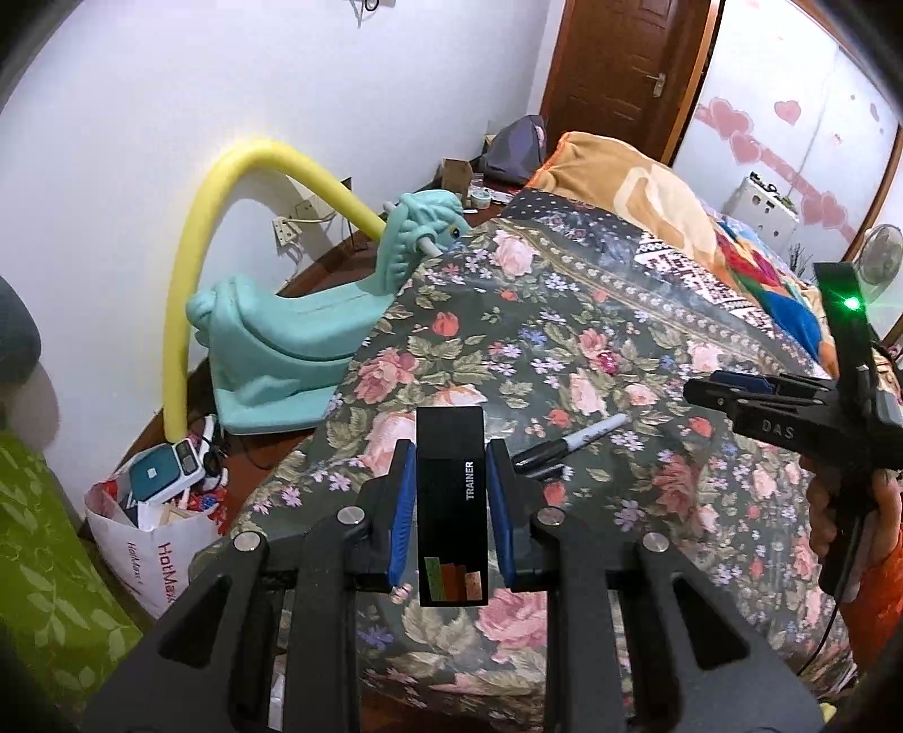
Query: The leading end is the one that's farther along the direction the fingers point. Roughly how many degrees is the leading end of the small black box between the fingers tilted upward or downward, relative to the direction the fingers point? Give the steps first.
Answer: Ends: upper (451, 407); lower (450, 606)
Axis, lower to upper (right, down, forward): [0.00, -0.90, 0.44]
Fingers: [-0.01, -0.27, 0.96]
Result: 48 degrees up
